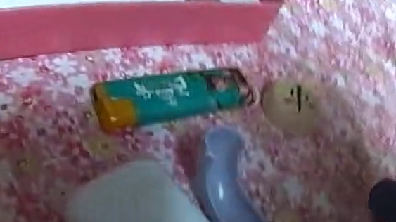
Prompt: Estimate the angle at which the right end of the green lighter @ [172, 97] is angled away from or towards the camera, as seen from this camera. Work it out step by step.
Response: Ends: right [252, 85]; left [92, 111]
Axis, left to right (right, down, forward): [0.81, -0.15, 0.57]
Result: Away by 33°

